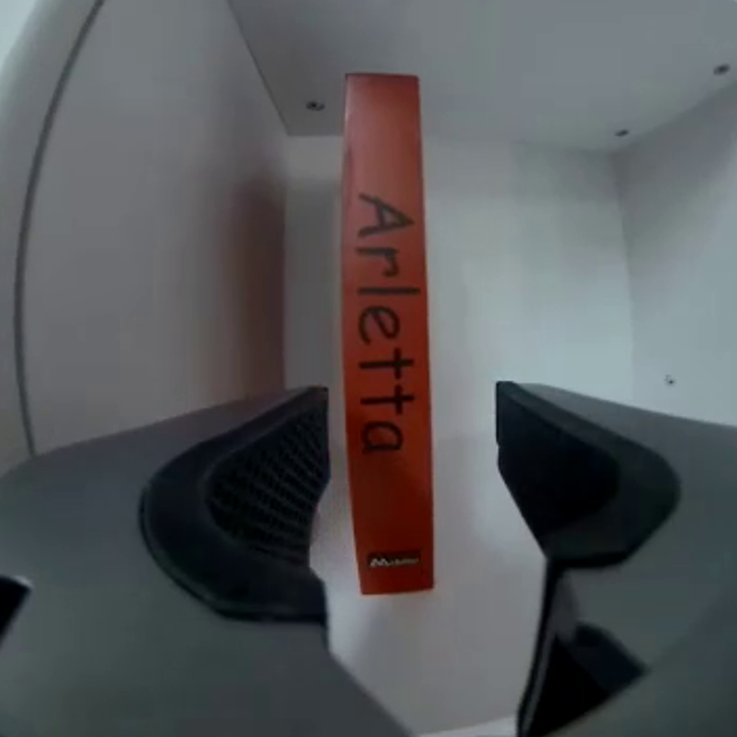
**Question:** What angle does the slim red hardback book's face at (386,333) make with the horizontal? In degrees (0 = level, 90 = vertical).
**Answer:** 90 deg

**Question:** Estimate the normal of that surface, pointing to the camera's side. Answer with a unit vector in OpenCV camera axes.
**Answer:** [-0.02, 0.22, -0.97]

